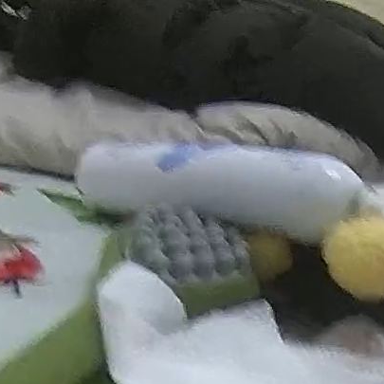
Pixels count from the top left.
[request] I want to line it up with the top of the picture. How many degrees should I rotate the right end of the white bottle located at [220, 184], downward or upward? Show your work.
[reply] Ends: right [363, 207]; left [76, 172]
Result: Turn it up by 7°
